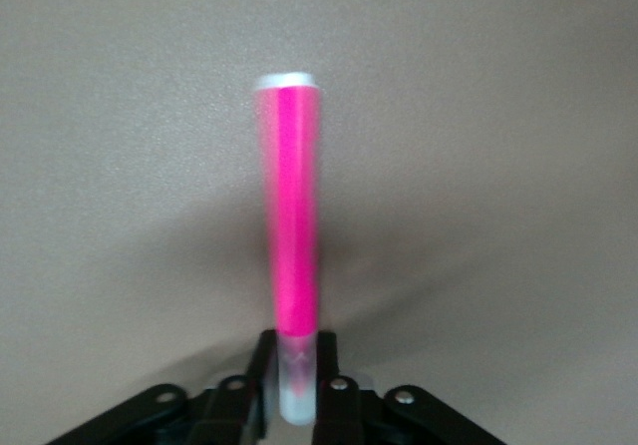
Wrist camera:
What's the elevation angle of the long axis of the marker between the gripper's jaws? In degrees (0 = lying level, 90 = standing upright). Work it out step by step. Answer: Ends: lower (299, 424); upper (287, 73)
Axis, upper to lower (right, down, forward): (0.03, 0.99, 0.13)
Up: (0.08, 0.13, -0.99)
Result: 0 degrees
